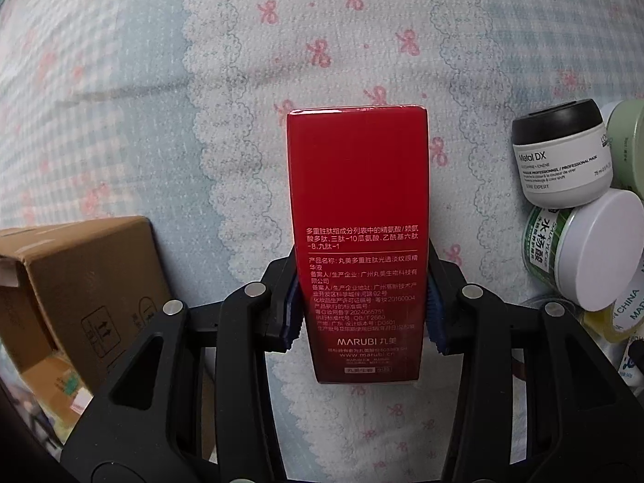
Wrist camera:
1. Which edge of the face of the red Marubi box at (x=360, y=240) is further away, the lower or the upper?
lower
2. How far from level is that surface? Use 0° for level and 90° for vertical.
3°
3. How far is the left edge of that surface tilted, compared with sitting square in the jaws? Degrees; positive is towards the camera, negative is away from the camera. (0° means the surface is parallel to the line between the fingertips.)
-1
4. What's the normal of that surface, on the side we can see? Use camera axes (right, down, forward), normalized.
(-0.15, 0.34, -0.93)
